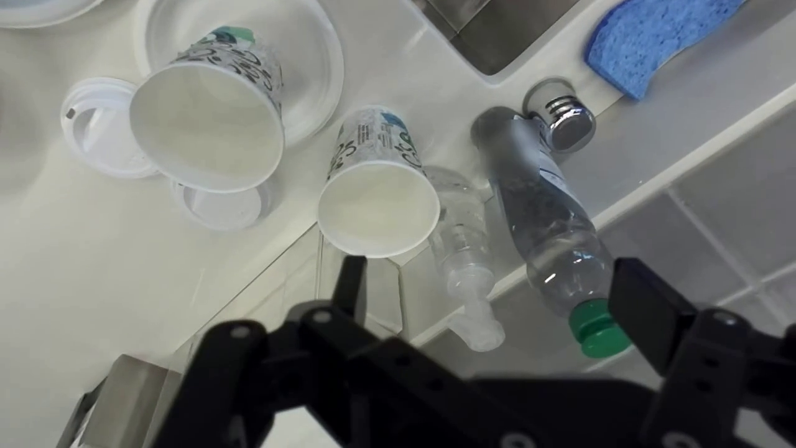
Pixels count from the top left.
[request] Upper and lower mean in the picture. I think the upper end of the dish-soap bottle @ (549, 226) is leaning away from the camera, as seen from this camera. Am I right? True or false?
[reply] true
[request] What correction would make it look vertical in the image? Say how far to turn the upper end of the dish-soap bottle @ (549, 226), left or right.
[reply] turn it 24° right
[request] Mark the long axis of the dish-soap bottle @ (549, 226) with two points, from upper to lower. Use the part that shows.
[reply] (495, 106) and (606, 356)
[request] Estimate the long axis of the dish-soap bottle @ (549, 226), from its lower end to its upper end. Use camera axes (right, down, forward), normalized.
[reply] (-0.16, -0.79, 0.59)
